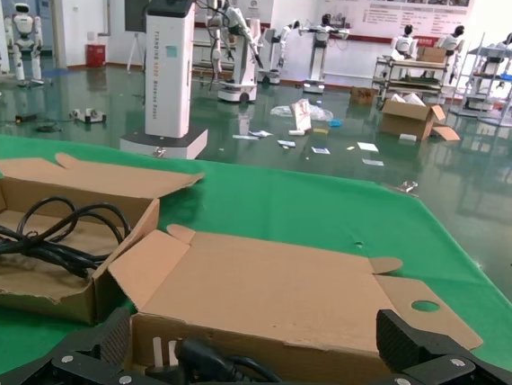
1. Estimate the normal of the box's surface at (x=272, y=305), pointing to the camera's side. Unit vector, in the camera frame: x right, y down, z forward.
x=0.12, y=-0.97, z=-0.21
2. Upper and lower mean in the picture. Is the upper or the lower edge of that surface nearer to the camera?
the lower edge
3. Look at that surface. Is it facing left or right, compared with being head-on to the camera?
right
